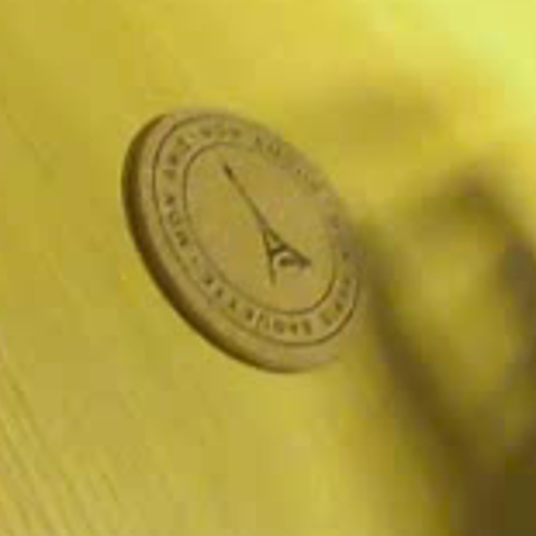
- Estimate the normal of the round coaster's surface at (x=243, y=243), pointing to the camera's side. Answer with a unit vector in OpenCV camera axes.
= (0.67, -0.43, -0.61)
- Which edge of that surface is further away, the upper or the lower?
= Upper
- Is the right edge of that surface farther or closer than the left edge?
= Farther
